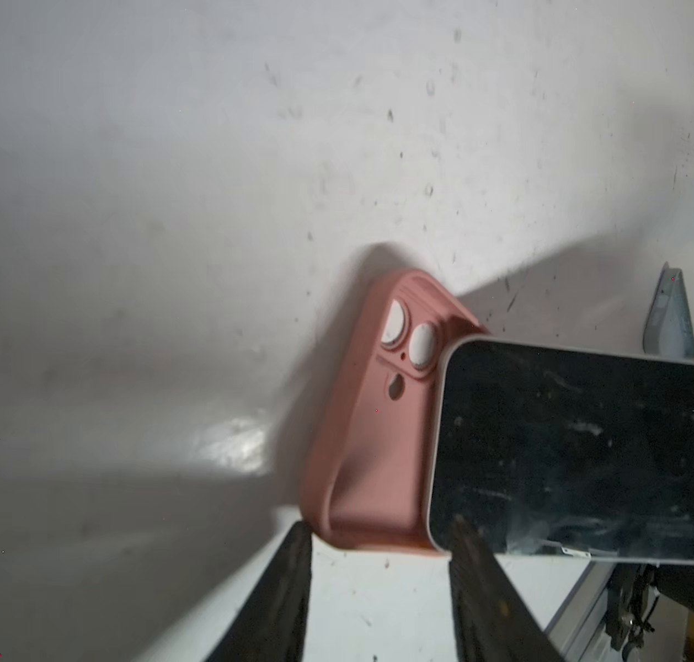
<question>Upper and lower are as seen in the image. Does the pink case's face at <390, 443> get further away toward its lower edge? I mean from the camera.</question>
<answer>Yes.</answer>
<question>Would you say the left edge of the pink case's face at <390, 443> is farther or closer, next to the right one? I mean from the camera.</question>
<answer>Closer.</answer>
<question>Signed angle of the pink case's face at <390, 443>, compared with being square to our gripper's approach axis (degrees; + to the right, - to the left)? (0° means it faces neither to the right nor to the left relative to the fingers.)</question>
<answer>38</answer>
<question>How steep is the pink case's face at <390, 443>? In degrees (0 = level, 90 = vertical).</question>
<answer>5 deg.</answer>
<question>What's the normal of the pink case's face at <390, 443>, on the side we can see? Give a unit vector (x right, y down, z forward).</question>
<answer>[0.52, 0.09, -0.85]</answer>
